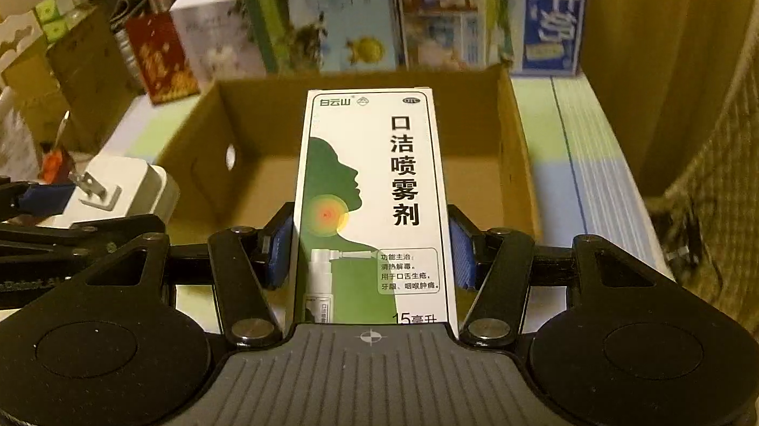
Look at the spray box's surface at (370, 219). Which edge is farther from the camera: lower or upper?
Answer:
the upper edge
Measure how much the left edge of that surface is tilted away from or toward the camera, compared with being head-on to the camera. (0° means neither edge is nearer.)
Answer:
away from the camera by 3°
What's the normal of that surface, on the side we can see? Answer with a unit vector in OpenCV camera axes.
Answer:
(-0.03, -0.43, -0.90)
